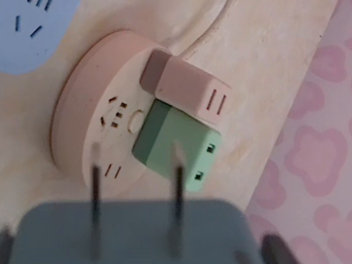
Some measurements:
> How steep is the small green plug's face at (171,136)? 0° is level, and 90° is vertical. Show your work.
Normal (right, down, forward): [-0.39, -0.08, -0.92]
Up: [0.80, 0.42, -0.42]
Result: 88 deg
